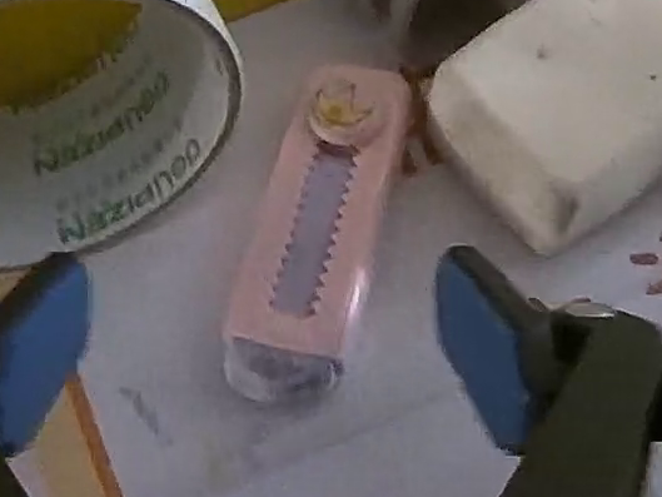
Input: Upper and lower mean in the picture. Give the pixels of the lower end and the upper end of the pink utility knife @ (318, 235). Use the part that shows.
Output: (265, 406) and (368, 62)
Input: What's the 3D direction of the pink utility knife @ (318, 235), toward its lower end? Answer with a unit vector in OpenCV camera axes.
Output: x=-0.26, y=0.89, z=-0.38
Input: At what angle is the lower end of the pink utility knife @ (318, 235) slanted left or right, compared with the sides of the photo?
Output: 17° left
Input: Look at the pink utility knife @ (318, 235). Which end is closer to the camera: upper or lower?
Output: lower
